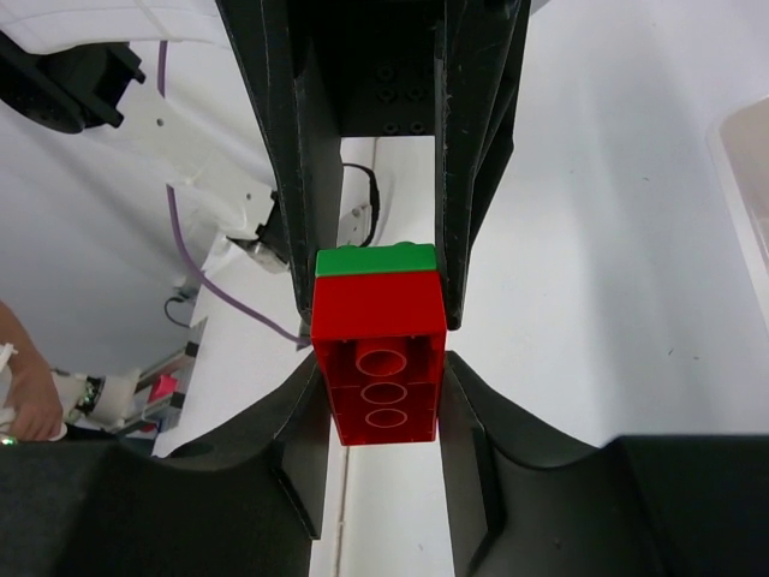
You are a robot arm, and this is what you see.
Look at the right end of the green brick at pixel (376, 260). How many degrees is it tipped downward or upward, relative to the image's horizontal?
Upward by 4°.
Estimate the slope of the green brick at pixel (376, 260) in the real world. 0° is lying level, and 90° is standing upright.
44°.
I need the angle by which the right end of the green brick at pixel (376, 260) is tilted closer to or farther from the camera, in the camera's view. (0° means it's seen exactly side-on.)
0°.
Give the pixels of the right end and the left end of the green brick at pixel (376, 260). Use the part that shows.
(436, 256) and (315, 263)
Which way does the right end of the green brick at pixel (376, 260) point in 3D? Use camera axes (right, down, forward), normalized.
[1.00, -0.06, 0.01]
